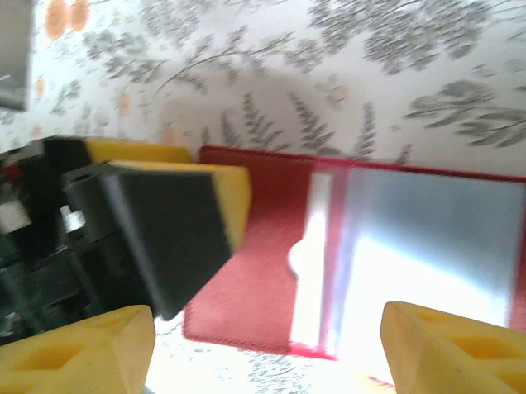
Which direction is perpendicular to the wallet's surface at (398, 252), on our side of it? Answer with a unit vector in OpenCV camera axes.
(-0.53, 0.04, -0.85)
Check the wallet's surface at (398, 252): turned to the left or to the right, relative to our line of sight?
left
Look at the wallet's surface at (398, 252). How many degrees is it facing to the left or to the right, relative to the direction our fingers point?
left by 34°
